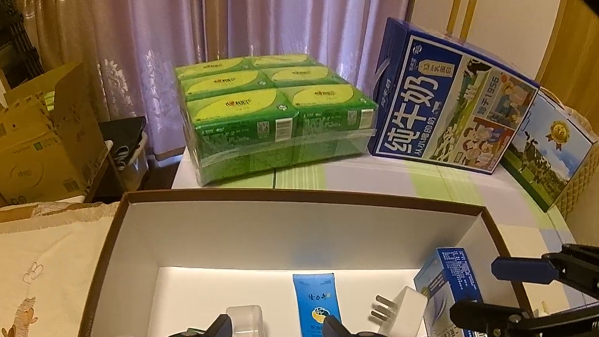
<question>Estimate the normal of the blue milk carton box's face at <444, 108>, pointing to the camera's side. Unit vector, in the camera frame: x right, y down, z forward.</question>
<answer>[0.06, 0.65, -0.76]</answer>
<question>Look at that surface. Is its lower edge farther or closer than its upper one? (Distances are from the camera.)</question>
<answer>Farther</answer>
